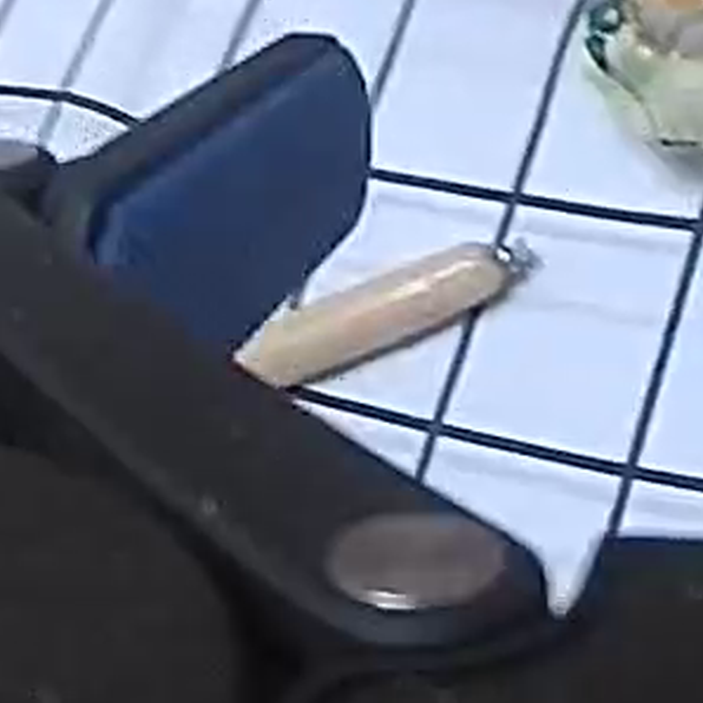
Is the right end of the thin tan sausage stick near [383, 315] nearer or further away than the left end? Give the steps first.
Ends: right [522, 256]; left [243, 373]
Axis, left to right (right, down, forward): x=0.87, y=-0.38, z=-0.31
Result: nearer
